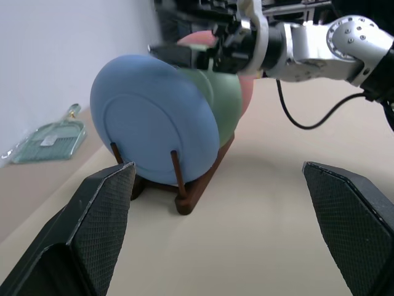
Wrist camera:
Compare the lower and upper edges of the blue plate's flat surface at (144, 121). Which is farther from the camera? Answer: the lower edge
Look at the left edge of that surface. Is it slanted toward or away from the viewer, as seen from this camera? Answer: away from the viewer
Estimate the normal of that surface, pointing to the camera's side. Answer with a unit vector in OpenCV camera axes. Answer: [-0.40, 0.54, -0.74]
